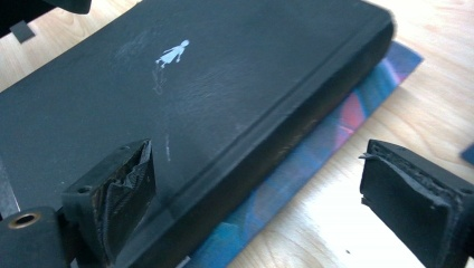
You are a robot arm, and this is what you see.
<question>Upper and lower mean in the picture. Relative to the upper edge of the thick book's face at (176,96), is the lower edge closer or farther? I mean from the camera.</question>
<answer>closer</answer>
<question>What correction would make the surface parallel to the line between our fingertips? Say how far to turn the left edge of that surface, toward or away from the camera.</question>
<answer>turn it 10° toward the camera</answer>
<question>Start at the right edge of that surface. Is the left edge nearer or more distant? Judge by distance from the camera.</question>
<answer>more distant</answer>
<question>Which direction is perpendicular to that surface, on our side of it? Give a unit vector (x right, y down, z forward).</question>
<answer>[-0.16, -0.44, -0.88]</answer>
